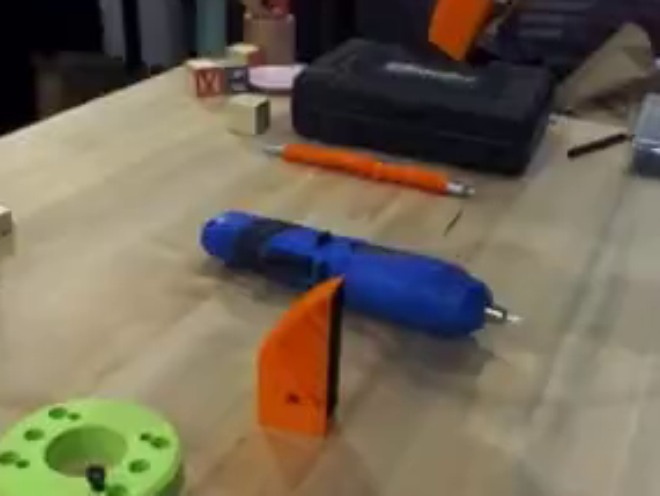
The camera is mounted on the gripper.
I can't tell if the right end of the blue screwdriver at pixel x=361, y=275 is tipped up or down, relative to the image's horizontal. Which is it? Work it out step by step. Ends: right x=516, y=325; left x=204, y=224
Result: down
